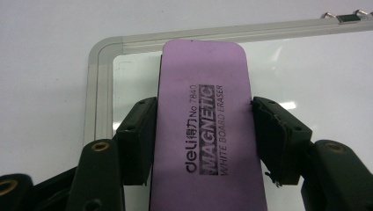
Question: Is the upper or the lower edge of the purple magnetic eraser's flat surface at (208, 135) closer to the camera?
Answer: The lower edge.

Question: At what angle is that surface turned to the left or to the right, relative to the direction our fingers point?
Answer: To the right by 5 degrees.

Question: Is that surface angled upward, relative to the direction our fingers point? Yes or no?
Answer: Yes.

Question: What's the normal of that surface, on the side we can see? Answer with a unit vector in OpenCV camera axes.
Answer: [0.07, -0.41, -0.91]

